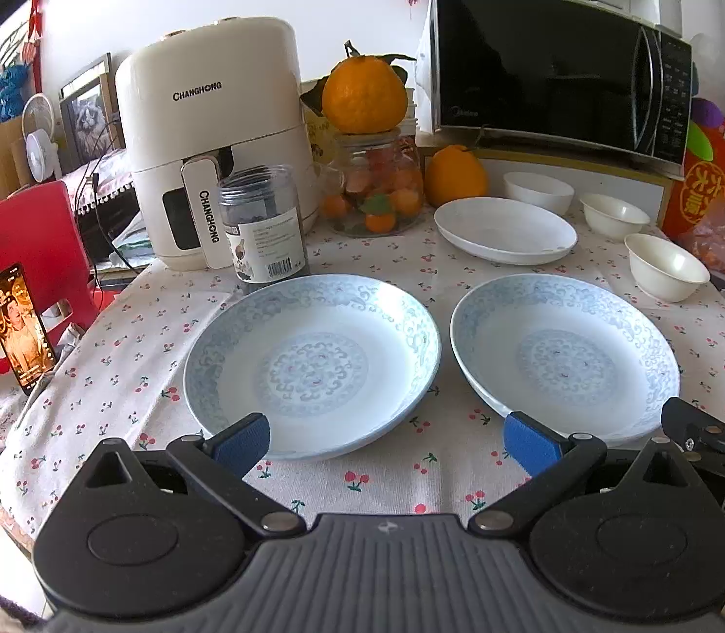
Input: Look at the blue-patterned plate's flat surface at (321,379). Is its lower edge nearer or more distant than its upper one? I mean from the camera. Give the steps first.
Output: Normal (right, down, forward): x=-0.08, y=-0.80, z=-0.60
Result: Nearer.
